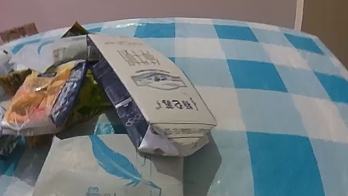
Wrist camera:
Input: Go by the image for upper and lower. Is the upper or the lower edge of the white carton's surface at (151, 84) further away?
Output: the upper edge
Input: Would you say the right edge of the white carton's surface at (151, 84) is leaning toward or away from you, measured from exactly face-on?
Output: away from me
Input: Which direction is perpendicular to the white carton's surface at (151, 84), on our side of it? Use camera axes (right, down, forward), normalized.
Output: (0.30, -0.79, -0.53)
